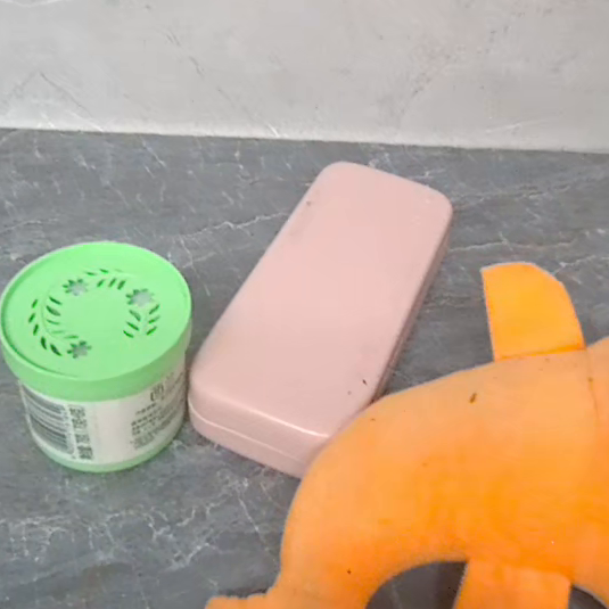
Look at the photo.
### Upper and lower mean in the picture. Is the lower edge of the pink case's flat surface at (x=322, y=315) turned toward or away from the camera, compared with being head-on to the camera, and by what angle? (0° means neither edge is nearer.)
toward by 46°

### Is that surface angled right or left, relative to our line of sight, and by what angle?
right by 9°

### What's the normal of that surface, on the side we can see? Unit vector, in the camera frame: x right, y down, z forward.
(0.09, -0.73, -0.68)

